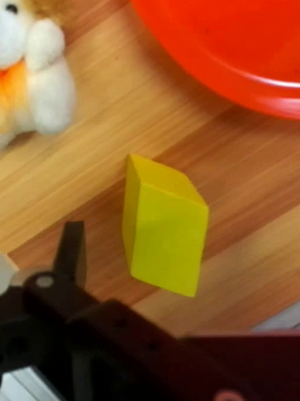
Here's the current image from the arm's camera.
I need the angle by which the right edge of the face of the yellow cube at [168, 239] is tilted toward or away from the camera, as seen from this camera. 6 degrees away from the camera
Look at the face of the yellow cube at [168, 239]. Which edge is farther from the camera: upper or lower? the lower edge
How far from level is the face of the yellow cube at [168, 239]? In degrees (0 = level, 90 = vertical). 5 degrees
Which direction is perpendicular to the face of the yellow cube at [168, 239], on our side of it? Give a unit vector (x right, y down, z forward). [0.06, 0.30, -0.95]
